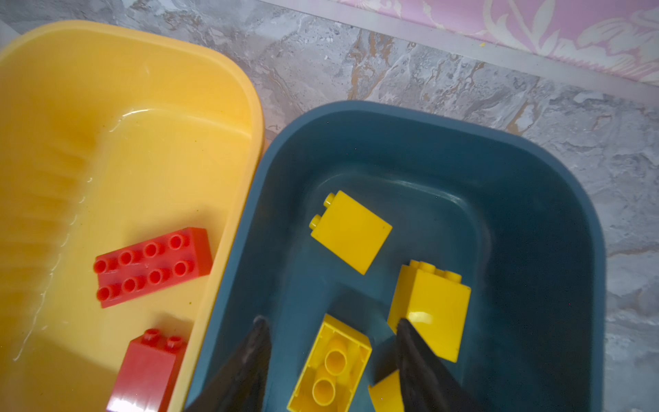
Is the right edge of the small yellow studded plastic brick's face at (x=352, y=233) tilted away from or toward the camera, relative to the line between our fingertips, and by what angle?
toward by 2 degrees
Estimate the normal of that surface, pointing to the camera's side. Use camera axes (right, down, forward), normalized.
[-0.04, -0.16, -0.99]
